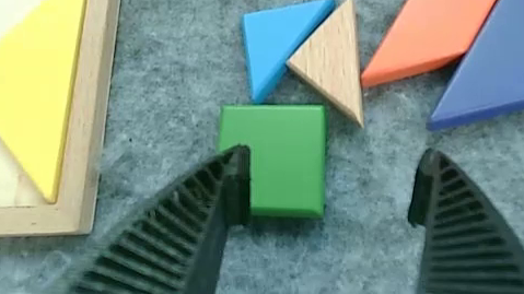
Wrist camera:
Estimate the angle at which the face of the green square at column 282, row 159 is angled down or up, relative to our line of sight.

Up by 14°.

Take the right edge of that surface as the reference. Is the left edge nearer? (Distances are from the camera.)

No.

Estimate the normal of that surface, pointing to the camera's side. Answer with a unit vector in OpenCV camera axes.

x=-0.21, y=-0.26, z=-0.94

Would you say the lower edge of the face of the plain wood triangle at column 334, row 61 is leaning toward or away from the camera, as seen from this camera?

Toward the camera.

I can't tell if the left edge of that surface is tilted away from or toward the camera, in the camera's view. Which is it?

Away from the camera.

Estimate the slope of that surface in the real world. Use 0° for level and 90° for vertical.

3°.

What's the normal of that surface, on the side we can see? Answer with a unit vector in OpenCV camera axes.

x=-0.27, y=-0.26, z=-0.93

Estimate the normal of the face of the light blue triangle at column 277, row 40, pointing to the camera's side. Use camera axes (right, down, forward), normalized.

x=-0.20, y=-0.24, z=-0.95

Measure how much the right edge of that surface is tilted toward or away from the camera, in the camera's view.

Toward the camera by 11°.

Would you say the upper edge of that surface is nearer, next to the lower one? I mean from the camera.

No.

